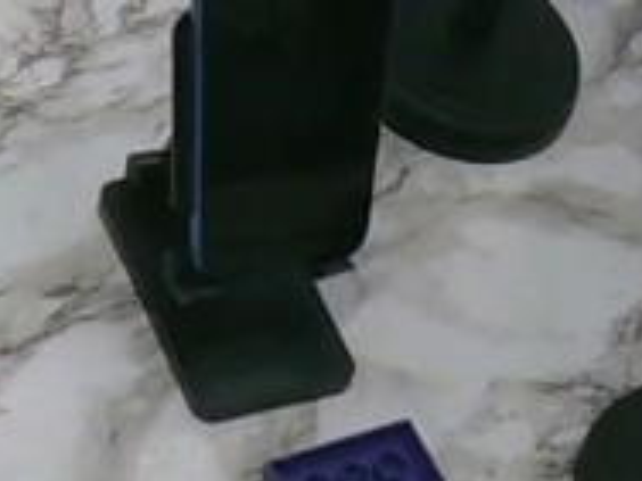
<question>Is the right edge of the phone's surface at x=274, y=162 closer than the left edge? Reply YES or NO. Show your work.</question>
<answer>Normal (right, down, forward): [0.45, 0.48, -0.75]
Result: NO</answer>
